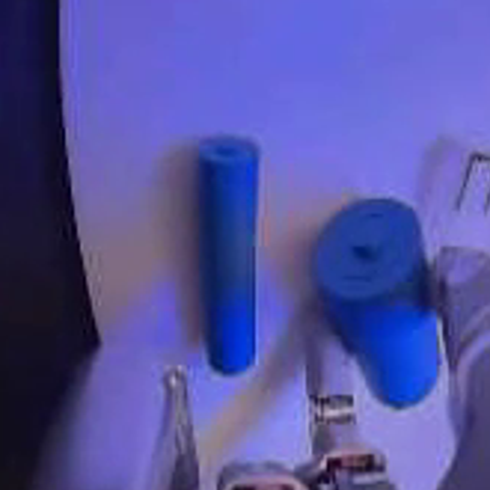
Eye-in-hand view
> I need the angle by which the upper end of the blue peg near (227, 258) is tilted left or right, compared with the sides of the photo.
1° right
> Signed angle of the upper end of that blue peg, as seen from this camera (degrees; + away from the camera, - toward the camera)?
-34
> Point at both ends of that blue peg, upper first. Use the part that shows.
(232, 137) and (229, 375)
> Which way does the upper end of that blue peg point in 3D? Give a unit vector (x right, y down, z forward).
x=0.03, y=-0.86, z=-0.52
